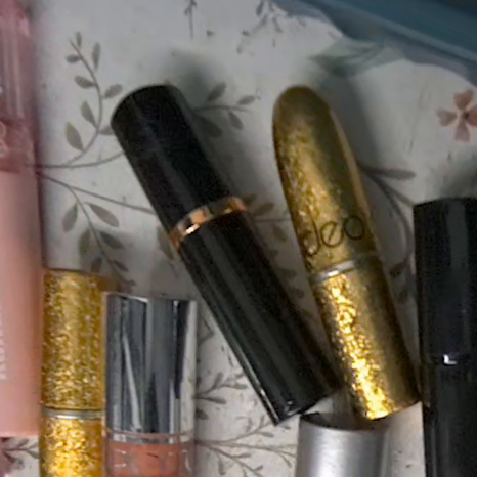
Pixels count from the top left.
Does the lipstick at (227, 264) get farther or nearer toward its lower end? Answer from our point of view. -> nearer
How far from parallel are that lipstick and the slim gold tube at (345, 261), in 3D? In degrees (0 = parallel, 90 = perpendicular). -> 12°
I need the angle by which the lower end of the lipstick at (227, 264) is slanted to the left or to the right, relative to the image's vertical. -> 29° right
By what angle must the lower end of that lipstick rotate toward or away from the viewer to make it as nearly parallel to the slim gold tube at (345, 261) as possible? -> turn it 5° away from the viewer
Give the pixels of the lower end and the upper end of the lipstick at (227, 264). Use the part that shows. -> (308, 409) and (132, 92)
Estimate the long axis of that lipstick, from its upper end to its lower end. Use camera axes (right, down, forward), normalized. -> [0.47, 0.83, -0.31]
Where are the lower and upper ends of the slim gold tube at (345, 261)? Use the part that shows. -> (392, 413) and (290, 88)
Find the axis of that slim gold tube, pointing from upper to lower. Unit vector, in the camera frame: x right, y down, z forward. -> [0.29, 0.93, -0.23]
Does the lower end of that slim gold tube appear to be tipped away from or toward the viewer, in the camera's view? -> toward
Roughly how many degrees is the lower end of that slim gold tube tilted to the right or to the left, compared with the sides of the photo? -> 17° right
